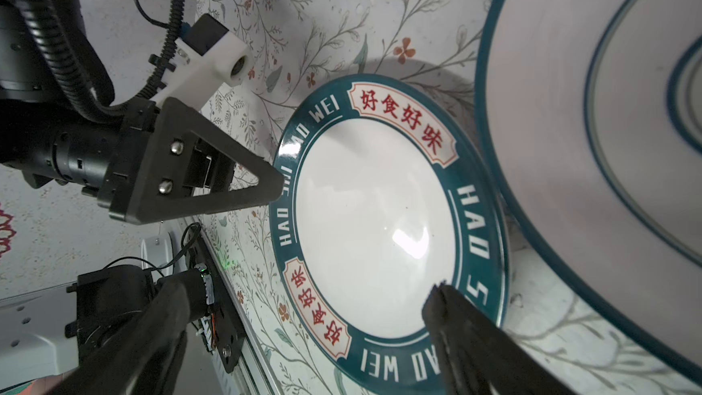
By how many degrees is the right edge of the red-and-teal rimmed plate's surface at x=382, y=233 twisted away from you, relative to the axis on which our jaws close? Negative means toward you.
-50
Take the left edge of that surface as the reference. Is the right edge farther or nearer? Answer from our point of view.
Nearer.
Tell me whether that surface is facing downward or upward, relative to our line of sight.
Downward.
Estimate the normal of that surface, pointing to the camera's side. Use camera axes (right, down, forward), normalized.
[-0.66, 0.12, -0.74]
